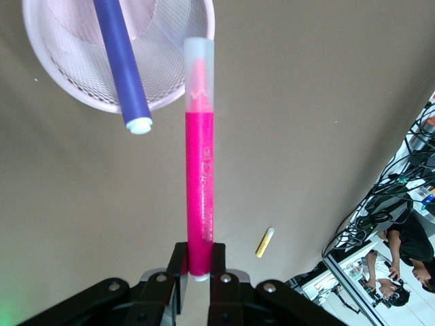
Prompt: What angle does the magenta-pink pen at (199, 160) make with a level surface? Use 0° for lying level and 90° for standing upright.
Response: 31°.

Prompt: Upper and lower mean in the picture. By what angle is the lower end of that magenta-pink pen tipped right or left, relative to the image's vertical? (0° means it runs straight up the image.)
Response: 0°.

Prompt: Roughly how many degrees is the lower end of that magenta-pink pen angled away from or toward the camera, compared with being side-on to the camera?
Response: Away by 12°.

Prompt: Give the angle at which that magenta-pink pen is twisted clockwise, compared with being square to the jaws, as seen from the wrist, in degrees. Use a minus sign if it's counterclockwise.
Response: 1

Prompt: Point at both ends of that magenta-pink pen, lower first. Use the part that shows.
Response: (200, 280) and (198, 37)

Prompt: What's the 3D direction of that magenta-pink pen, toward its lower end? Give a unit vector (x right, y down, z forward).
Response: x=-0.01, y=0.98, z=0.18

